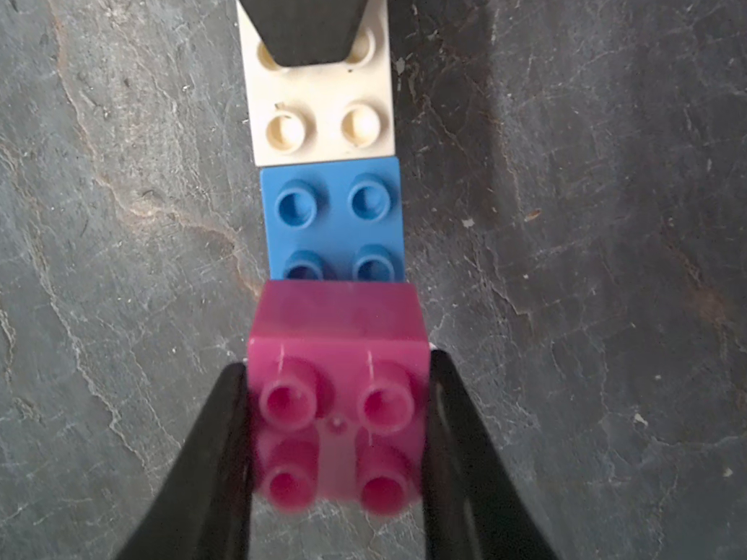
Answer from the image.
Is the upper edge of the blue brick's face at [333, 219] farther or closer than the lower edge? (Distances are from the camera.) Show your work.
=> Normal (right, down, forward): x=0.09, y=0.41, z=-0.91
Result: closer
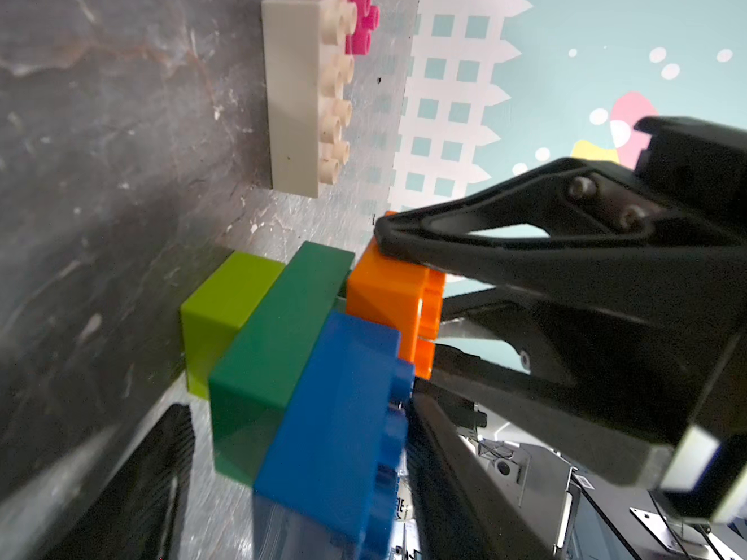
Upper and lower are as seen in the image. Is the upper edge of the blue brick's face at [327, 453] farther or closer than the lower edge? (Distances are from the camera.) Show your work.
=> Normal (right, down, forward): x=0.22, y=-0.78, z=-0.59
Result: farther
